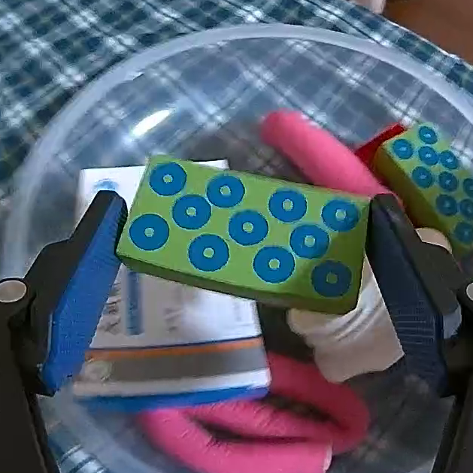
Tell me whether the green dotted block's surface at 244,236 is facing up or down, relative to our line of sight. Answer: Up.
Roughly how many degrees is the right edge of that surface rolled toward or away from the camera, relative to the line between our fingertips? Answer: 0 deg.
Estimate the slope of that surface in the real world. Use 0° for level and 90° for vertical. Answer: 3 deg.
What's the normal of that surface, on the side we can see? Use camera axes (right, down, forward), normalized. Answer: (0.00, -0.36, -0.93)
